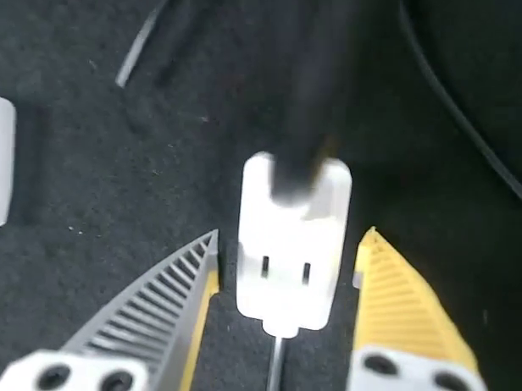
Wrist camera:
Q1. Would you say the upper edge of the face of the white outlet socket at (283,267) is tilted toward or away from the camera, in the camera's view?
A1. toward

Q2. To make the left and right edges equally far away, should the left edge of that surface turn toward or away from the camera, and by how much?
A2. turn it toward the camera by 7 degrees

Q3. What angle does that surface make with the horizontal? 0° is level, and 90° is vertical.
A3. 3 degrees

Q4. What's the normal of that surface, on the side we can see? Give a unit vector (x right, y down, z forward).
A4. (-0.17, 0.15, -0.97)

